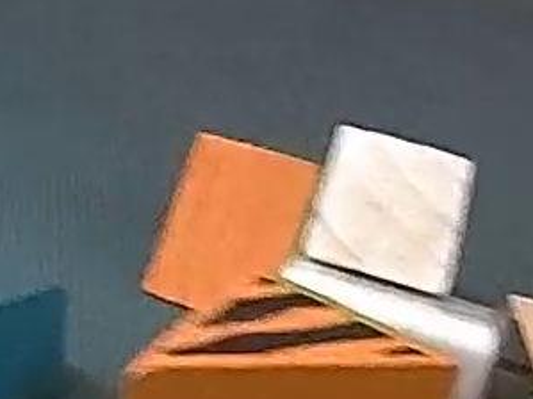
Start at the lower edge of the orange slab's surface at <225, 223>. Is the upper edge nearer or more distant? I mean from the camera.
More distant.
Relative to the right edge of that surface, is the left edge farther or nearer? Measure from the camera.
Farther.
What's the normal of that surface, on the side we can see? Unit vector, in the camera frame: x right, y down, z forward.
x=-0.18, y=-0.36, z=-0.91
